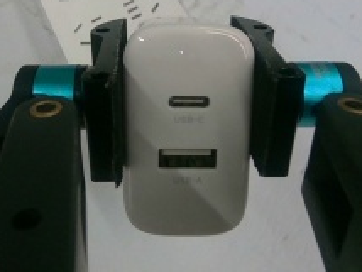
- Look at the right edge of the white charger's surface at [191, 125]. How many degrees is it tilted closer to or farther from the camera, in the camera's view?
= 7° farther from the camera
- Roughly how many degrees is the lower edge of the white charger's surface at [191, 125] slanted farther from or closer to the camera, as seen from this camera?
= 18° farther from the camera
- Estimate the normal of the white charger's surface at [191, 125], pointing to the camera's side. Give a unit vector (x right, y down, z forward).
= (0.09, 0.33, -0.94)
